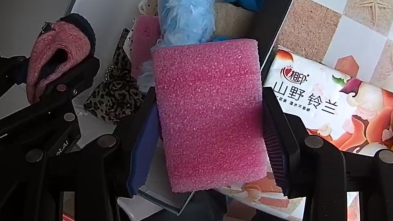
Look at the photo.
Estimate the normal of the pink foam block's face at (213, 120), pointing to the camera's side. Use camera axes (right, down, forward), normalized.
[-0.03, 0.22, -0.97]
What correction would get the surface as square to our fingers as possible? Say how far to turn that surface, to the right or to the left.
Turn it 2° left.
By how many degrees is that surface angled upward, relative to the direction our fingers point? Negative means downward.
21
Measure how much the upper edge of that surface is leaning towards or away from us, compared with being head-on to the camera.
15° towards.
